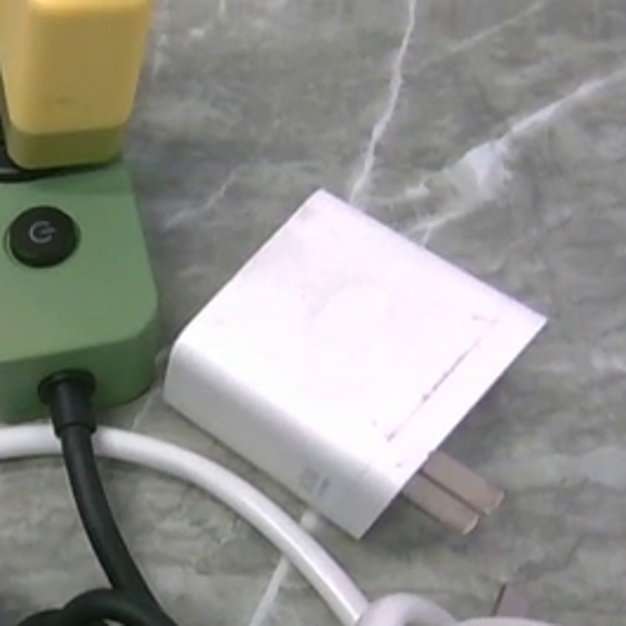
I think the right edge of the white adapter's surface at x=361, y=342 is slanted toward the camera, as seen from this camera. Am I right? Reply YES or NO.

NO

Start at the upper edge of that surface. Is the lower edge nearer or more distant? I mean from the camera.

nearer

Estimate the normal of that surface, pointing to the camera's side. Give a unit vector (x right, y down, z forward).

x=0.16, y=-0.54, z=-0.83

